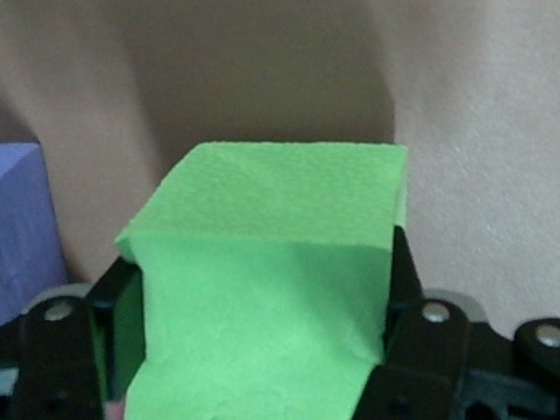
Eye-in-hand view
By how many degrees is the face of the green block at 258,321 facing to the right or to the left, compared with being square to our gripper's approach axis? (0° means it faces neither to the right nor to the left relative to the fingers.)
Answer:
8° to the left
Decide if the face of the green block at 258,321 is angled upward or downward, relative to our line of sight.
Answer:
Downward
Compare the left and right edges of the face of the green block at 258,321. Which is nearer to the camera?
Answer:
The right edge
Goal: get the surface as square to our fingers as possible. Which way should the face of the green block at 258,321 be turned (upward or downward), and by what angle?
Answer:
Turn it 6° upward
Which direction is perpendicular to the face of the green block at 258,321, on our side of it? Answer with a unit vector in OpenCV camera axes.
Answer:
(-0.18, 0.44, -0.88)
